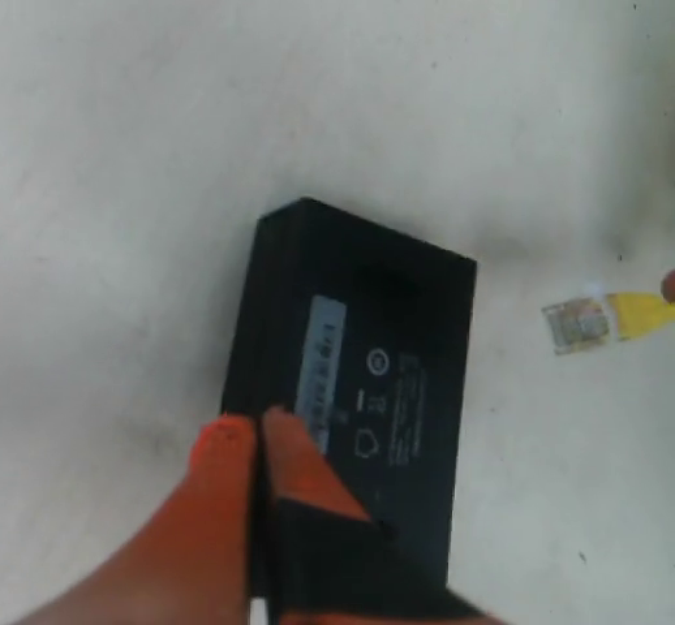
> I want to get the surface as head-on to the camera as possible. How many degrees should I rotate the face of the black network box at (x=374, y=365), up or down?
turn it 5° down
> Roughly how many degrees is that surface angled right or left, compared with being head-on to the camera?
40° right
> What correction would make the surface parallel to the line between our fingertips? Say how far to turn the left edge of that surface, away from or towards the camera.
turn it 29° away from the camera
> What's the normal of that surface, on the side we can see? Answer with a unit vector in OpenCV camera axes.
[0.59, -0.14, -0.79]
